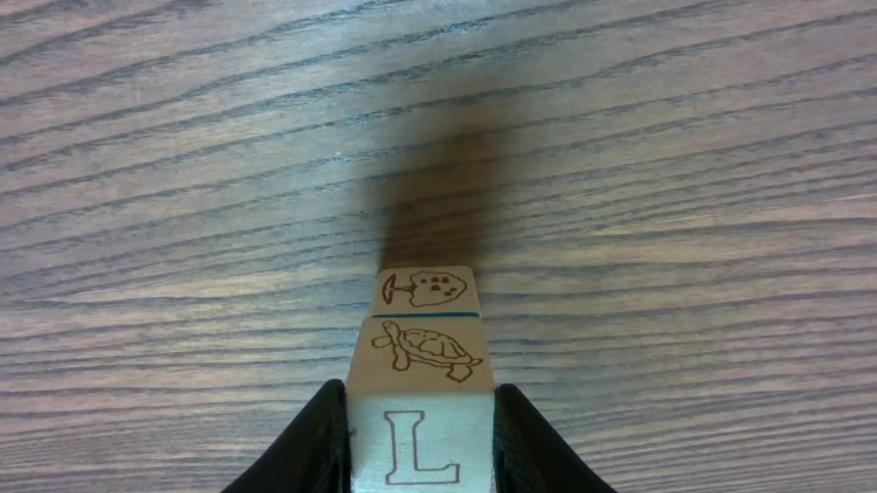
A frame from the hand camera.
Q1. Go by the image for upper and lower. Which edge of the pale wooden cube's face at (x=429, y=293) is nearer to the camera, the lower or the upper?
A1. the lower edge

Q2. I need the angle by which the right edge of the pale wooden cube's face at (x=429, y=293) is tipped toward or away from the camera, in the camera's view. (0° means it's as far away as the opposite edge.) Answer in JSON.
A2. {"direction": "toward", "degrees": 4}

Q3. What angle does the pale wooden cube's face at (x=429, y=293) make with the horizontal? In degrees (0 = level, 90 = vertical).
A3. 87°

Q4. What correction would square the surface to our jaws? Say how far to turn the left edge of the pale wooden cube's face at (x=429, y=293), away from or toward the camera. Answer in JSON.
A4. {"turn": "toward", "degrees": 2}

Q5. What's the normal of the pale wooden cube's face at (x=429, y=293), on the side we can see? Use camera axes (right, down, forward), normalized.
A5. [-0.02, -0.92, -0.39]

